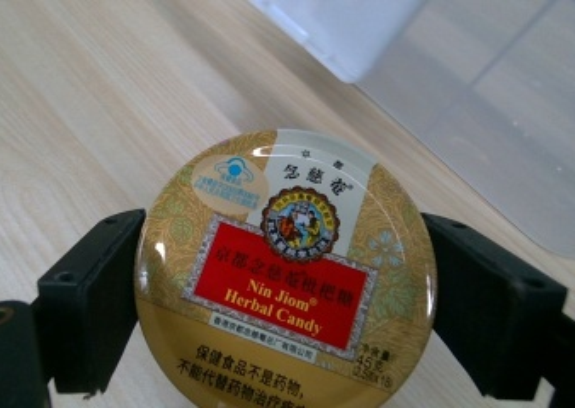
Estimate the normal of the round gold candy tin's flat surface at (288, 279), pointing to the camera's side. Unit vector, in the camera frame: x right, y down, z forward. x=0.11, y=-0.21, z=-0.97
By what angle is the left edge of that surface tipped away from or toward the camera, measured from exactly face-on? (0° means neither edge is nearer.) 6° toward the camera
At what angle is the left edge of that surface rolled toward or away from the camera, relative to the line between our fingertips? 1° away from the camera
